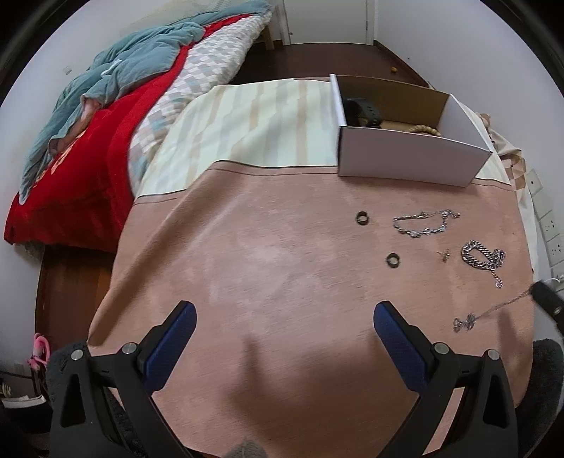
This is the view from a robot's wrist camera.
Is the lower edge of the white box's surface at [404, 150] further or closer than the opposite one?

further

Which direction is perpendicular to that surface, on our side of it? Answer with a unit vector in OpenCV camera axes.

(-0.07, 0.91, -0.40)

